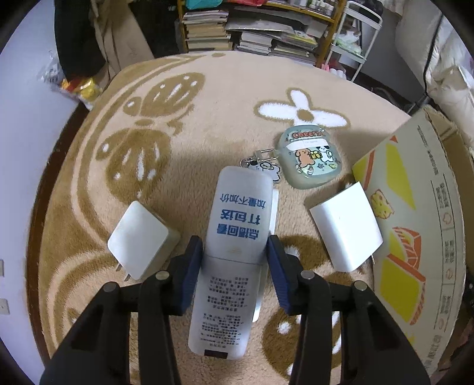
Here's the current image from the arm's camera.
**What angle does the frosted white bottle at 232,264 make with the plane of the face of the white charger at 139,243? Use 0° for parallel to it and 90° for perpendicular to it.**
1 degree

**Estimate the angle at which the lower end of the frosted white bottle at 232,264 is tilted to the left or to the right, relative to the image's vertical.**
to the left by 7 degrees

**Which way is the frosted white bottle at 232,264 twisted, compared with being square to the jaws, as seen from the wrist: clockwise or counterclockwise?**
clockwise

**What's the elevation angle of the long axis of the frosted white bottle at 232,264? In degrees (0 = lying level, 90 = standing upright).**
2 degrees

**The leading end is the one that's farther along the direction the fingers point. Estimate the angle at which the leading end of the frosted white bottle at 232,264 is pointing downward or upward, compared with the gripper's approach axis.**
upward by 57 degrees

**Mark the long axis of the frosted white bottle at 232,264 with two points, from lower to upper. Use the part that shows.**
219,358 and 244,166

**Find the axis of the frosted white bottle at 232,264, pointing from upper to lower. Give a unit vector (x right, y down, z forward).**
[-0.12, 0.95, -0.30]

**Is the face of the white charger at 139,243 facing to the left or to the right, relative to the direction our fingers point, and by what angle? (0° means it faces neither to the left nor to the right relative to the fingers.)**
to the left by 9 degrees

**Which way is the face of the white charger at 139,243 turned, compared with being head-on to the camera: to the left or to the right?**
to the left

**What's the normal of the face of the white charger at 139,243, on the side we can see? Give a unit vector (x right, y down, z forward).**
[-0.10, -0.33, -0.94]

